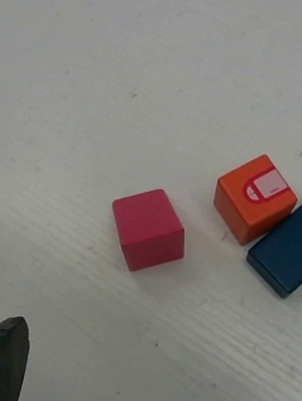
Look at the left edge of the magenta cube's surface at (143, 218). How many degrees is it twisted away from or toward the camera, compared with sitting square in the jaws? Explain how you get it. Normal (right, down, forward): x=-0.23, y=-0.89, z=-0.39
Line between the fingertips: x=1.00, y=0.00, z=-0.07
Result: Away by 11 deg
